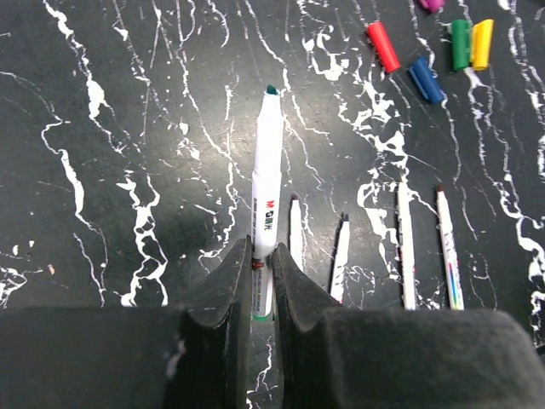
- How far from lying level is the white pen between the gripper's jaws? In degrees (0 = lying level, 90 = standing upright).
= 39 degrees.
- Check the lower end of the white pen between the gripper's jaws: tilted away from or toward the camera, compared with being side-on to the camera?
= Away.
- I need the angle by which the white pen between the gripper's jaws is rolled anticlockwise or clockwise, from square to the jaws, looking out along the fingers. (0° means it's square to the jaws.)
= 2 degrees clockwise.
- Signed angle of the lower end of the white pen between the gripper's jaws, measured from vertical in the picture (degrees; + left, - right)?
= 3
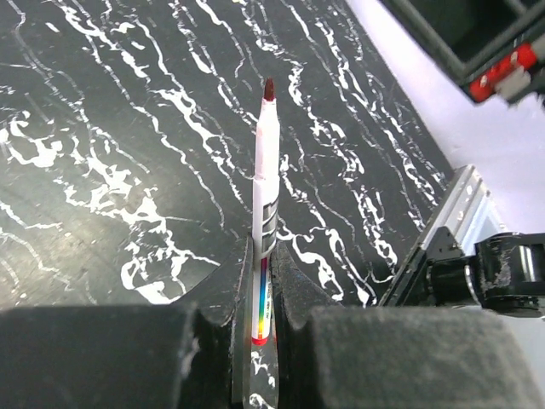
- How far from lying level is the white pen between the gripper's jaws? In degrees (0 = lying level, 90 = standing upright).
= 37 degrees.
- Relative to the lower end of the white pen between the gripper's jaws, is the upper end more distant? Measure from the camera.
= No.
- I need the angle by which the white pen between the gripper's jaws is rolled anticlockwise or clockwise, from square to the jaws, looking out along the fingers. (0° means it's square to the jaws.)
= 3 degrees clockwise.
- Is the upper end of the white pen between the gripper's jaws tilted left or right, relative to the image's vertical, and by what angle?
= 3 degrees right.
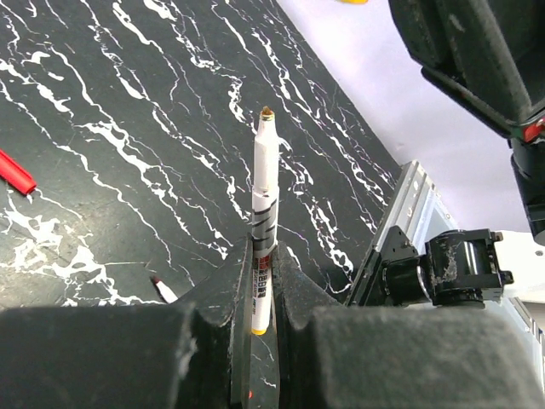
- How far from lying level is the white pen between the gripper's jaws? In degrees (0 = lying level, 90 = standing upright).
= 44 degrees.
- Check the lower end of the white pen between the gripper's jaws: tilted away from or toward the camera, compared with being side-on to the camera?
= Away.
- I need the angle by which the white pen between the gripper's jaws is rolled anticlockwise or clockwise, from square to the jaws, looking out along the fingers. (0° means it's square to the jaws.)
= 2 degrees clockwise.
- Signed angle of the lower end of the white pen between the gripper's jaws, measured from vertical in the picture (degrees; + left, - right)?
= 3
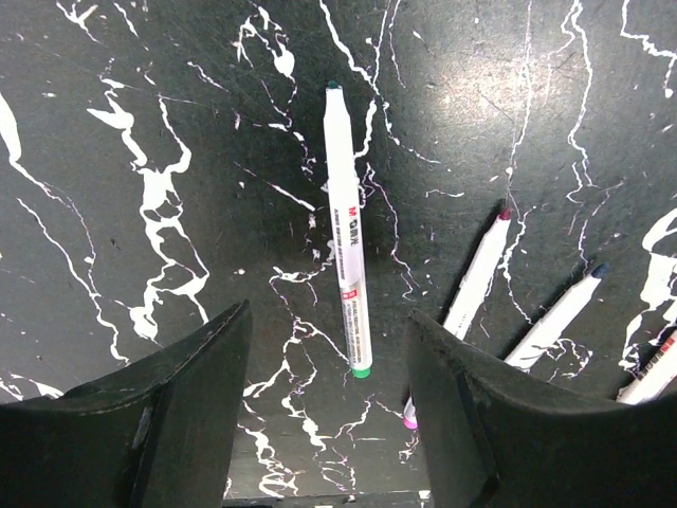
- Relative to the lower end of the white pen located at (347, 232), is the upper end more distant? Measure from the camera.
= No.
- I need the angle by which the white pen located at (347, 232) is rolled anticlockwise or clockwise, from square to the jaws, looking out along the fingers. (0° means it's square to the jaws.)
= 6 degrees anticlockwise.
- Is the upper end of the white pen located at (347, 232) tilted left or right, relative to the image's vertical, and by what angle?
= 6 degrees left.
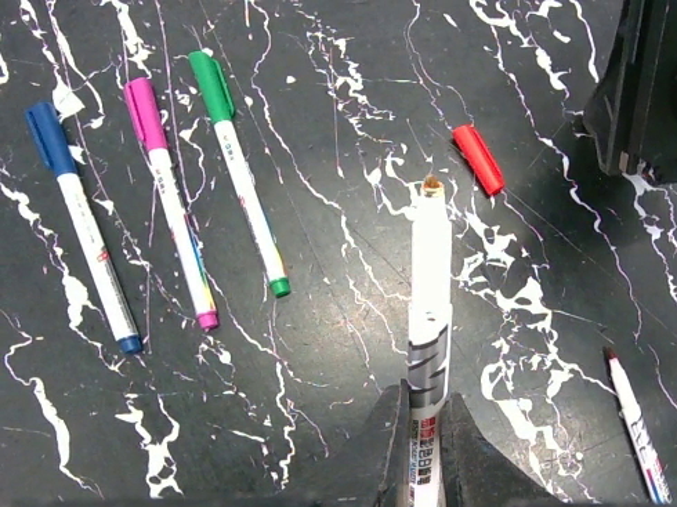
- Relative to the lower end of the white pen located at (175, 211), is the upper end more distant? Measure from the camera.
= Yes.
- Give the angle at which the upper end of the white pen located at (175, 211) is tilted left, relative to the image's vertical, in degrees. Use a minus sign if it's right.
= 17
